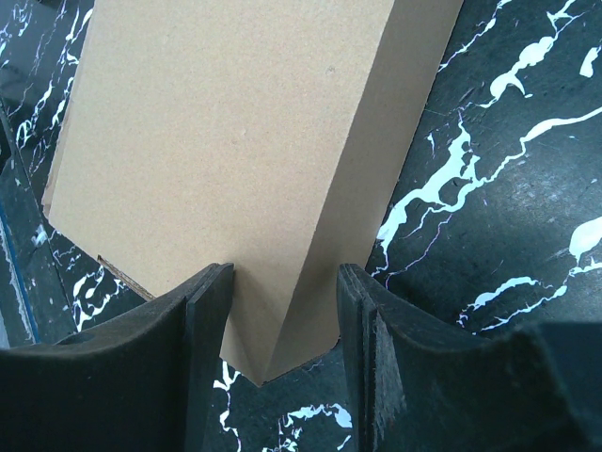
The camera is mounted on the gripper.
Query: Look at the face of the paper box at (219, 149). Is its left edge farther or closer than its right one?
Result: Farther
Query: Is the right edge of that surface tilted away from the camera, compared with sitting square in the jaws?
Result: No
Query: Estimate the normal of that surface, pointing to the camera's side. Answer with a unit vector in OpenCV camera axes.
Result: (-0.52, -0.03, -0.86)
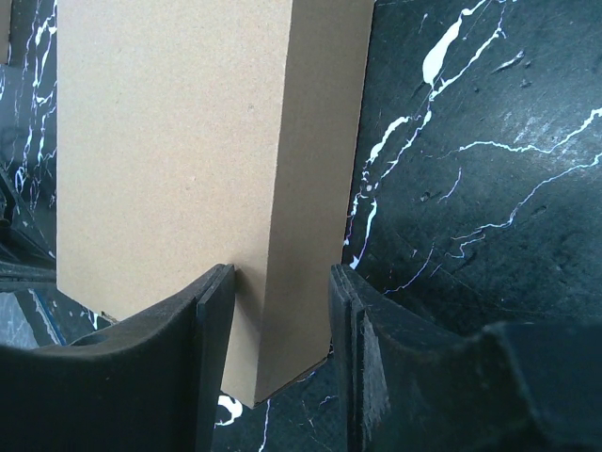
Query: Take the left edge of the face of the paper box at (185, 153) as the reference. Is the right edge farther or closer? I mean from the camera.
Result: Closer
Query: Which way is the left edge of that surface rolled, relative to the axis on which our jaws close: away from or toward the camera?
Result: Away
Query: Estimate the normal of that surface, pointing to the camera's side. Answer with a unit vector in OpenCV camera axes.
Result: (-0.57, 0.06, -0.82)
